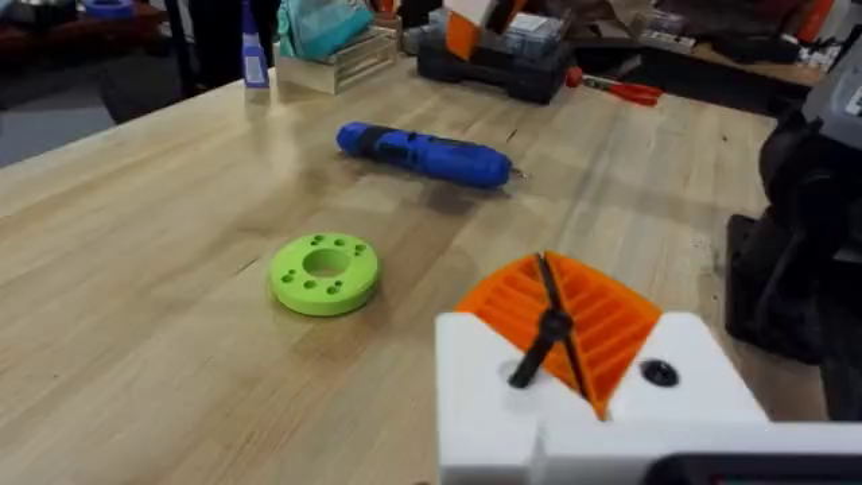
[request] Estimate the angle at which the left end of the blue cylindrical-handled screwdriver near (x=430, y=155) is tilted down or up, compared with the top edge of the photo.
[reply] 13° up
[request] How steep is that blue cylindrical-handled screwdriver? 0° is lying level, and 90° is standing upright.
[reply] 2°
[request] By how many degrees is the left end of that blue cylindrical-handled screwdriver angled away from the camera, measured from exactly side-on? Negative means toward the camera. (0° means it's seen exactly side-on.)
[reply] 18
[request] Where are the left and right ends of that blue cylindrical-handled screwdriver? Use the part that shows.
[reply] (x=337, y=134) and (x=523, y=176)
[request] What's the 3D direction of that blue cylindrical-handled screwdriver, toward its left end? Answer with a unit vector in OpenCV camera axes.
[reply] x=-0.93, y=-0.26, z=0.26
